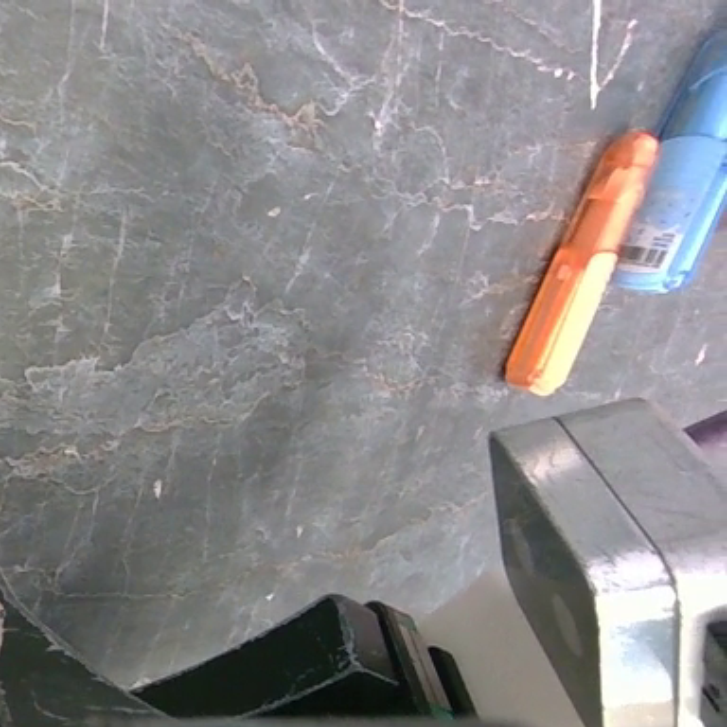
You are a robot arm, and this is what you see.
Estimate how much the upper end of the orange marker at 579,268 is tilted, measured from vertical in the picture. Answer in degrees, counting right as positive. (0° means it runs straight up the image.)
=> 24
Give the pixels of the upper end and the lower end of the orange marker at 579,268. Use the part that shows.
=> 639,131 and 526,390
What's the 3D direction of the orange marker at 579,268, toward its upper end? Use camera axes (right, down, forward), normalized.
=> [0.30, -0.95, -0.05]
